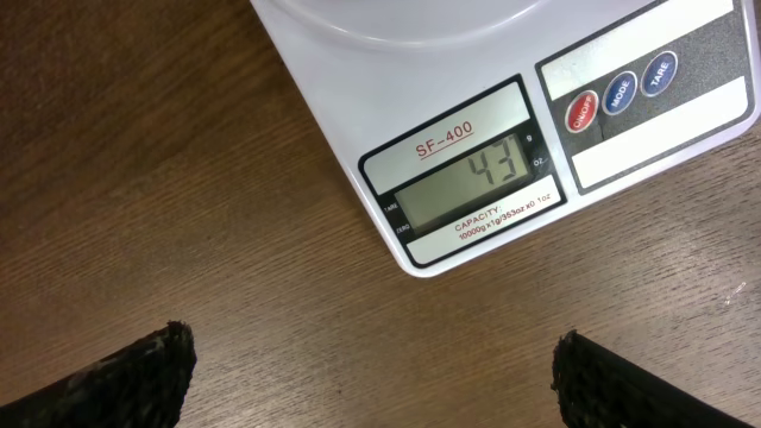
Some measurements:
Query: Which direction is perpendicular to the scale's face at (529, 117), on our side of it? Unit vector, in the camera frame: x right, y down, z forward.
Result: x=0.00, y=0.36, z=-0.93
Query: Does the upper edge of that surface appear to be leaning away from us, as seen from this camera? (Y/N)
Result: N
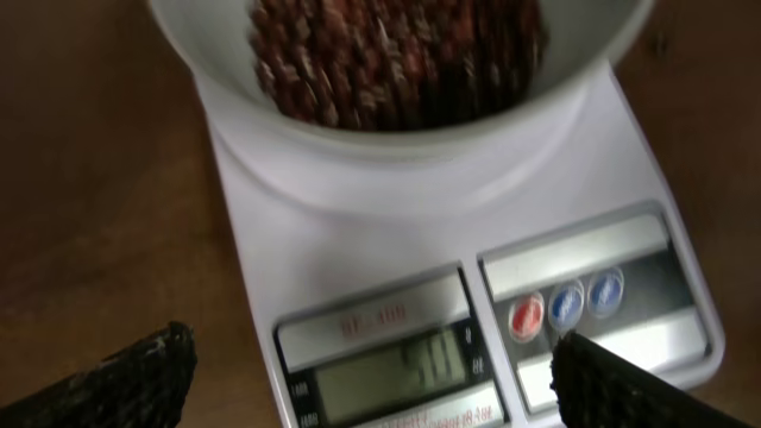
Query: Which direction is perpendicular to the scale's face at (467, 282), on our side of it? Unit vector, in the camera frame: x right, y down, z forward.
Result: x=-0.01, y=-0.11, z=-0.99
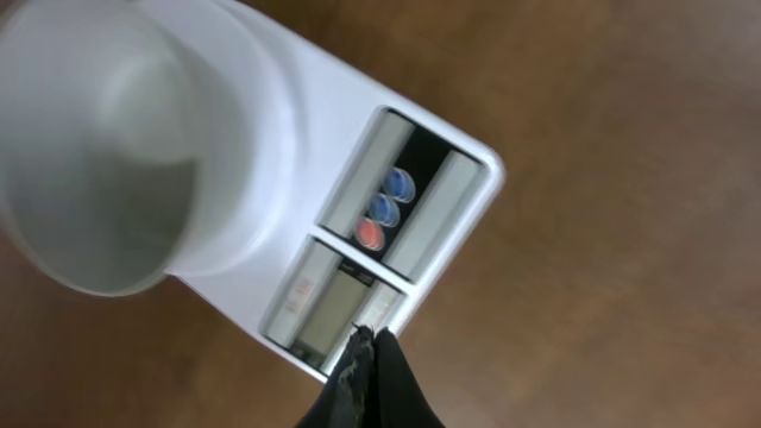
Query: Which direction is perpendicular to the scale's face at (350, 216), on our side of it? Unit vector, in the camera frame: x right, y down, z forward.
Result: x=-0.23, y=0.19, z=-0.96
